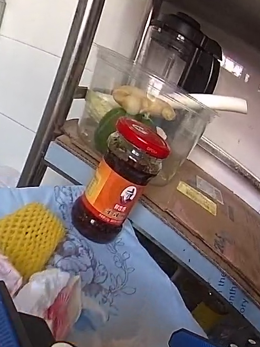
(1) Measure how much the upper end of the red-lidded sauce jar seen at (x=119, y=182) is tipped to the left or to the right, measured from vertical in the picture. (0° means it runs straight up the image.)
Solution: 28° to the right
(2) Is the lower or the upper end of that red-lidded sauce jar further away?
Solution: the lower end
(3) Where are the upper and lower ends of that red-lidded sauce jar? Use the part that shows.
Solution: (x=148, y=125) and (x=87, y=238)
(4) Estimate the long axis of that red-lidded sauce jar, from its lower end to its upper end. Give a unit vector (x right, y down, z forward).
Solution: (0.47, -0.81, -0.34)
